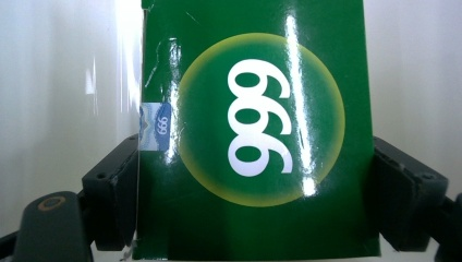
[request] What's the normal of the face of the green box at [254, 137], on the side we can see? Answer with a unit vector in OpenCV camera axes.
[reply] x=0.03, y=-0.05, z=-1.00
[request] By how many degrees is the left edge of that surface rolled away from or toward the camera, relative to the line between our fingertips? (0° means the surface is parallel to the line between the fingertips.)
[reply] 1 degree toward the camera
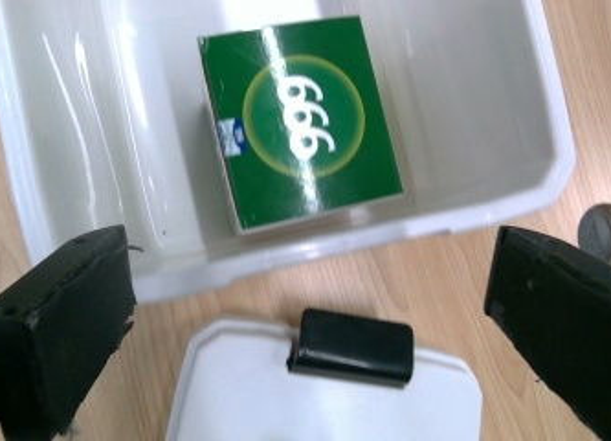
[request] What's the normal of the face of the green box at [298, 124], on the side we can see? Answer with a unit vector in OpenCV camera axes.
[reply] x=0.20, y=-0.07, z=-0.98
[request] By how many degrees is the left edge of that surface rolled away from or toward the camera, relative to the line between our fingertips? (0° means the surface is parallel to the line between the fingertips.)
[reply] 7 degrees toward the camera
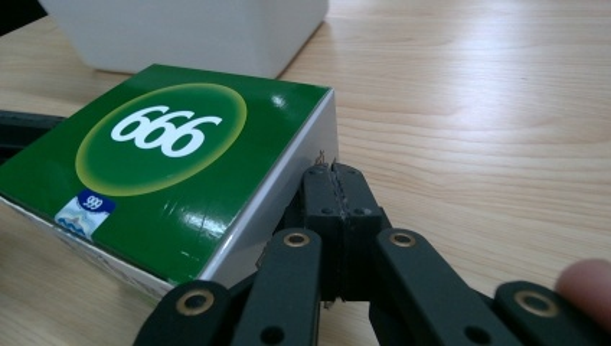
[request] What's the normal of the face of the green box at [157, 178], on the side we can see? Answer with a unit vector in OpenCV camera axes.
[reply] x=-0.09, y=-0.66, z=-0.74
